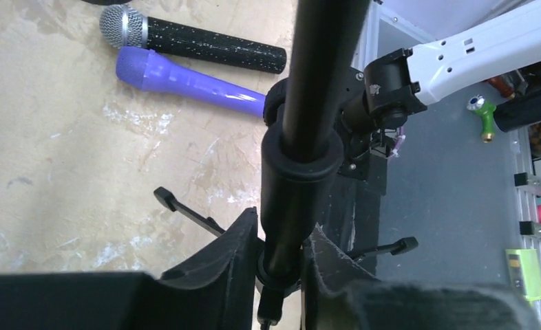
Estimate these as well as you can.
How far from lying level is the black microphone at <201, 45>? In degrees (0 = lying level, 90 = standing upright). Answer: 5°.
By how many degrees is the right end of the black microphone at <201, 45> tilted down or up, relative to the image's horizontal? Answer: Down by 12°.
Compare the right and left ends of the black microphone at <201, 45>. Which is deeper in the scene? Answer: Right.
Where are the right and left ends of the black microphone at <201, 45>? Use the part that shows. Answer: <285, 63> and <100, 23>
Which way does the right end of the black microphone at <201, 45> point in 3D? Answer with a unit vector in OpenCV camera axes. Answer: x=0.90, y=0.01, z=0.45
